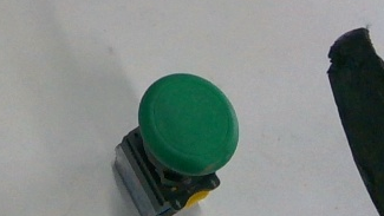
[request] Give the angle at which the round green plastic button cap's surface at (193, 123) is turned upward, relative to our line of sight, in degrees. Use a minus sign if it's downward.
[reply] 26
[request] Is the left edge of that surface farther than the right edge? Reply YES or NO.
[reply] NO
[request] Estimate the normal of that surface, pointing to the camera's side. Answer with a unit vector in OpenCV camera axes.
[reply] x=0.20, y=-0.45, z=-0.87
